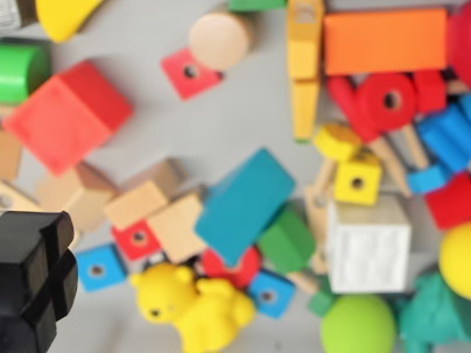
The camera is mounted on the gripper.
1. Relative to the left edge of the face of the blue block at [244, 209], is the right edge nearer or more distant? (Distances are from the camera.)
more distant
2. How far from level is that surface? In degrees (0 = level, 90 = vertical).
47°
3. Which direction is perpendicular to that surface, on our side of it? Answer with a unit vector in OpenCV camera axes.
x=0.40, y=-0.17, z=-0.90
